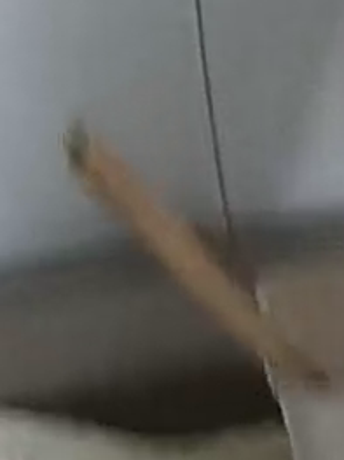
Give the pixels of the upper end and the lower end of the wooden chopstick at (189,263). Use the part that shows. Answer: (69,130) and (316,390)
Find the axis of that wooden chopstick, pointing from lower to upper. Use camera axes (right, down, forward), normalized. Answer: [-0.53, -0.54, -0.65]
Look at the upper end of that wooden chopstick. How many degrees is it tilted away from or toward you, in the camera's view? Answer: Toward by 44 deg.
